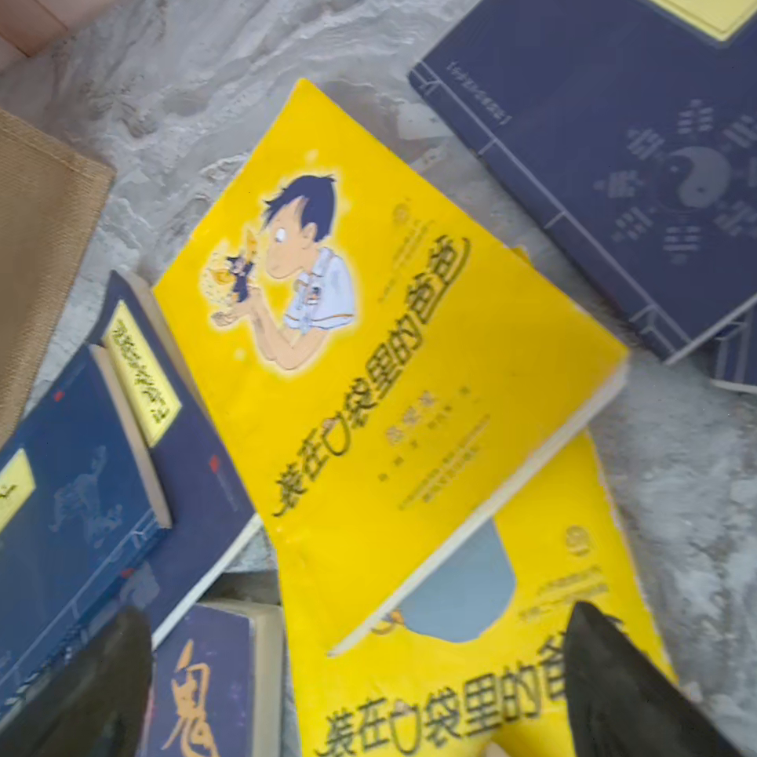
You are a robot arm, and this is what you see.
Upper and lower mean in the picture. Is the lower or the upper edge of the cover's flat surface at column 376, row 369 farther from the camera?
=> Upper
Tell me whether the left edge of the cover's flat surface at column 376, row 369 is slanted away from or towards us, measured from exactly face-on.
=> Away
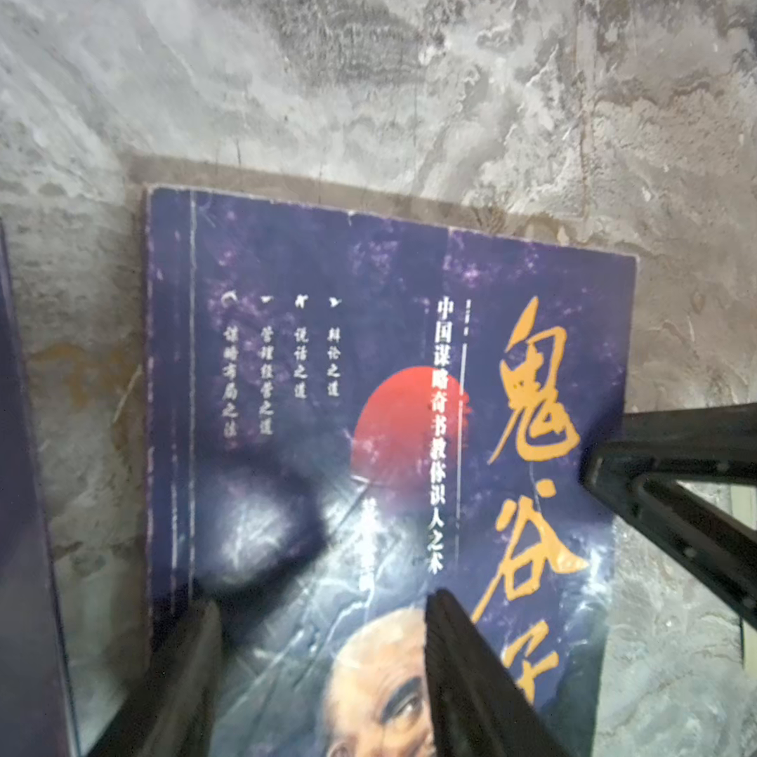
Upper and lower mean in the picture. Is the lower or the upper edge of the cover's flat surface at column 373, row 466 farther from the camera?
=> Lower
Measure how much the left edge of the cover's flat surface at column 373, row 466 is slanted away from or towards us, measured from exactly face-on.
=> 36 deg towards
